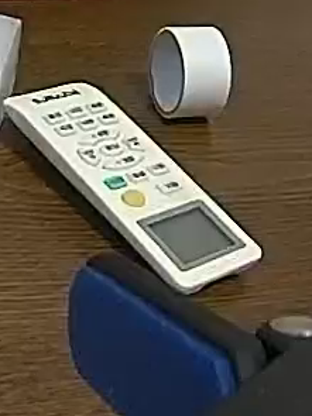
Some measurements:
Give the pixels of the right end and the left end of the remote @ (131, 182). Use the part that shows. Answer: (235, 286) and (26, 78)
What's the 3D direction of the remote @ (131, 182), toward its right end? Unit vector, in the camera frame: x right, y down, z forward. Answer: [0.64, 0.62, -0.45]
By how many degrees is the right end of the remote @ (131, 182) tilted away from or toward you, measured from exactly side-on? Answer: Toward me by 29 deg.
